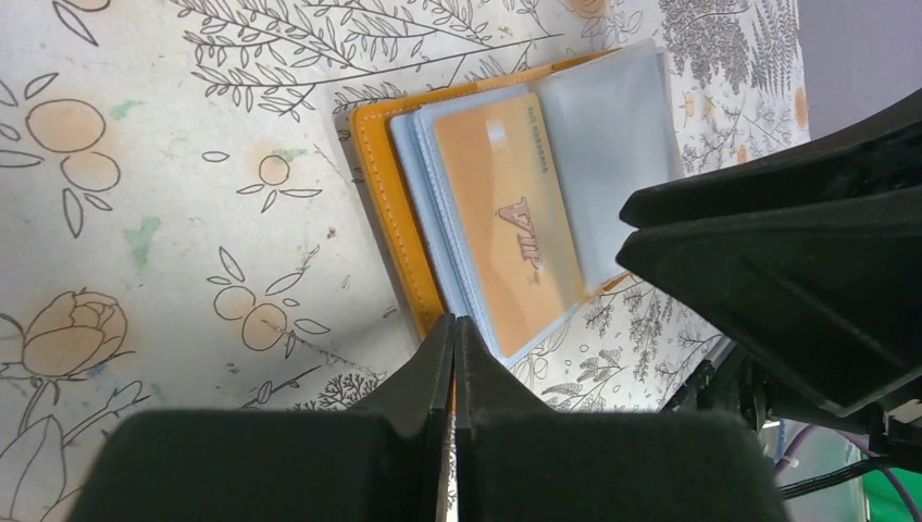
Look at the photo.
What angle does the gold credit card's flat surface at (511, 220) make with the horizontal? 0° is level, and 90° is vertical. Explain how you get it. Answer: Normal (right, down, forward): [0.67, 0.00, -0.74]
Up: [0.65, -0.01, -0.76]
Result: 2°
